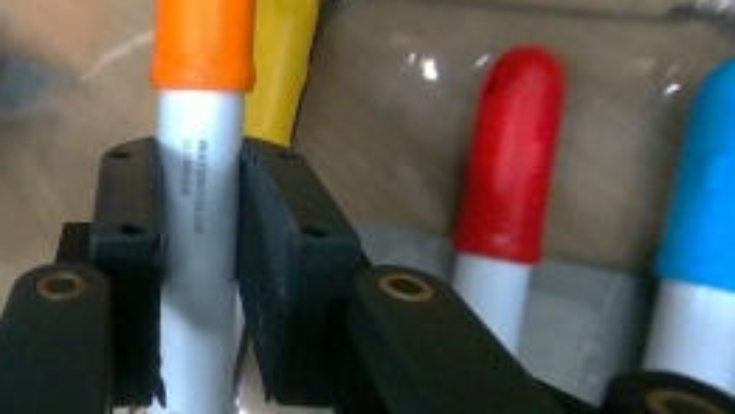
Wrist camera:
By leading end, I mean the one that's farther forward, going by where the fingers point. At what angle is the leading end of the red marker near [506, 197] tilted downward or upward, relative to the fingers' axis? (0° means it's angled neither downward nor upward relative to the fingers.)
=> up by 75°
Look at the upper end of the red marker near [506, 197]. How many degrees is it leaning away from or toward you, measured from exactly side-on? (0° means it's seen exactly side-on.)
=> toward by 1°
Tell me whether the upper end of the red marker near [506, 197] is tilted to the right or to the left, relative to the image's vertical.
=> right
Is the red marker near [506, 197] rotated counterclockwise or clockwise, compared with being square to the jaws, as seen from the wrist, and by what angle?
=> CW by 8°
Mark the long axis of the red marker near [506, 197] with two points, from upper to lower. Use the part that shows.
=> [531, 49] and [481, 343]
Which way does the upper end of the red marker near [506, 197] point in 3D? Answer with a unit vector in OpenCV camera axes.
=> x=0.16, y=-0.99, z=-0.06
